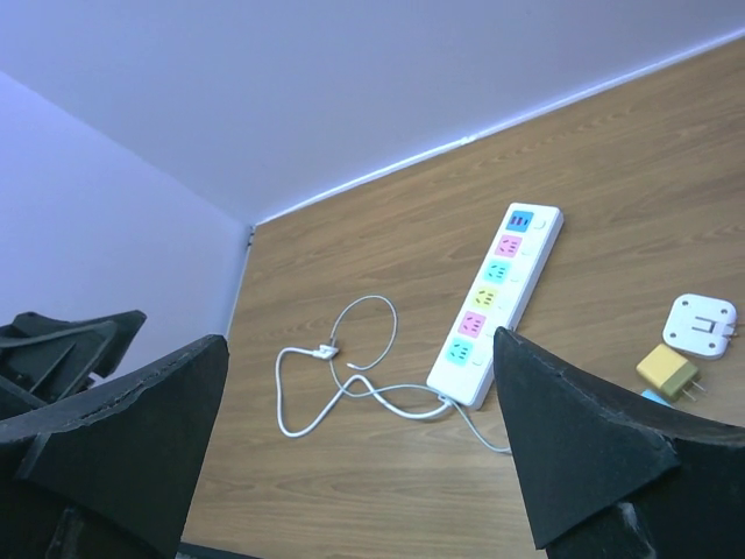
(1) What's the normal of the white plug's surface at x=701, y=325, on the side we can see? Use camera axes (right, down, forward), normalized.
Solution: x=-0.57, y=-0.44, z=-0.70
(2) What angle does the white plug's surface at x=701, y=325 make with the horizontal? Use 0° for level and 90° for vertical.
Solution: 0°
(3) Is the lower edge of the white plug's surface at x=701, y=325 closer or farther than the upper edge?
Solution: closer
